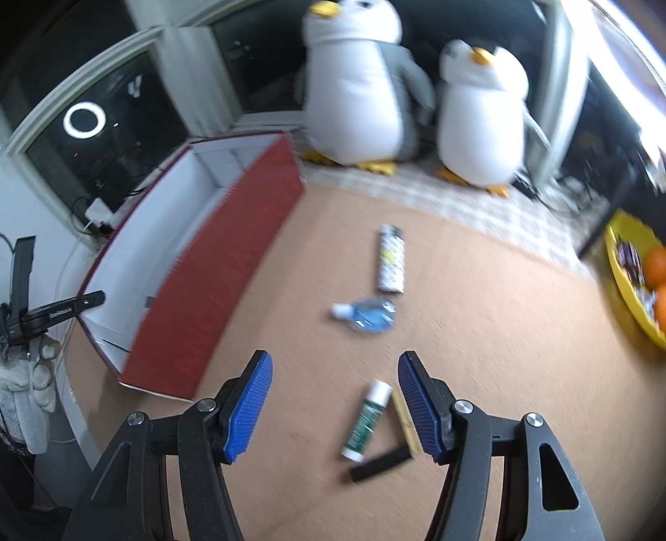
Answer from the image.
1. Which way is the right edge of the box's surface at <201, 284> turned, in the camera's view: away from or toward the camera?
Away.
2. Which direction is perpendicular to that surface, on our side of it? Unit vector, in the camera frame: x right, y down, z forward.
[0.92, 0.23, -0.32]
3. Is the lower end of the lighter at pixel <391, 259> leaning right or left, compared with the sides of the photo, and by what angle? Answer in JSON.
{"direction": "none", "degrees": 0}
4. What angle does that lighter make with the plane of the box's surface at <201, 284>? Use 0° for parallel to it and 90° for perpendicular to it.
14 degrees.
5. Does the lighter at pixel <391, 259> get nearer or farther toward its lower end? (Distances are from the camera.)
Nearer.
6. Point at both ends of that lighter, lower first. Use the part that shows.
<390, 293> and <391, 224>
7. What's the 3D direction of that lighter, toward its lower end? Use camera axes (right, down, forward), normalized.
[-0.13, 0.84, -0.53]
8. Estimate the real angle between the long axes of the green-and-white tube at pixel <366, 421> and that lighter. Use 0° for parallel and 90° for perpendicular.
19 degrees.
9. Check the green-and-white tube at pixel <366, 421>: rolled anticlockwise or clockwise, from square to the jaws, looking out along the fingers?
Clockwise.
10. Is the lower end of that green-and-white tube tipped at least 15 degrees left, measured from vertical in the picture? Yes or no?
Yes.
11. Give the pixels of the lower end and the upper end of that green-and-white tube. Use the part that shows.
<346, 459> and <384, 382>
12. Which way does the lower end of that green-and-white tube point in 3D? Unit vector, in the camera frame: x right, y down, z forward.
[-0.44, 0.78, -0.45]
